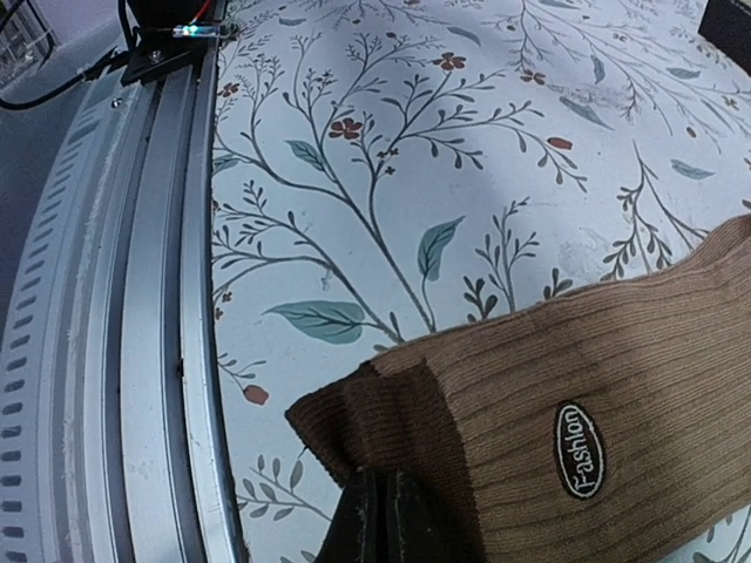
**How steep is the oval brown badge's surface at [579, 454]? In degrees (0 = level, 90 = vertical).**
4°

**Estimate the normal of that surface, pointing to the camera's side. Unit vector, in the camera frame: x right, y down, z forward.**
x=-0.15, y=-0.42, z=-0.89

